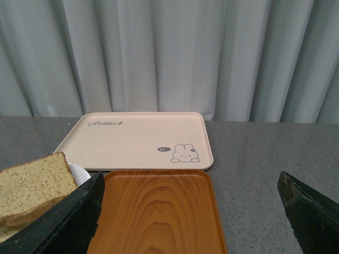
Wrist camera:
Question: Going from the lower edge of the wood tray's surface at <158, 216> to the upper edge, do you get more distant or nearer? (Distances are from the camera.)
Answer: more distant

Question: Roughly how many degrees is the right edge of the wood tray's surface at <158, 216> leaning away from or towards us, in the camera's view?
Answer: towards by 4°

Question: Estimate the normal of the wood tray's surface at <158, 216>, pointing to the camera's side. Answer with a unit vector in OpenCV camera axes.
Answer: [-0.02, -0.86, -0.51]

